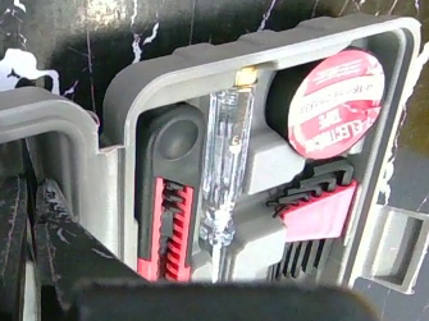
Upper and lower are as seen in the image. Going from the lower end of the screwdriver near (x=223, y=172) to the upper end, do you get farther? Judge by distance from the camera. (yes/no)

no

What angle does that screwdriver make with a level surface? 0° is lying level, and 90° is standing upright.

3°

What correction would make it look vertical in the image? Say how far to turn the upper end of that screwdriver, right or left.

turn it left by 6°

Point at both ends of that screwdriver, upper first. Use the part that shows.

(x=233, y=65) and (x=212, y=281)

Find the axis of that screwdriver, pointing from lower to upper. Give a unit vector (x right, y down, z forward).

(0.08, -0.81, -0.58)

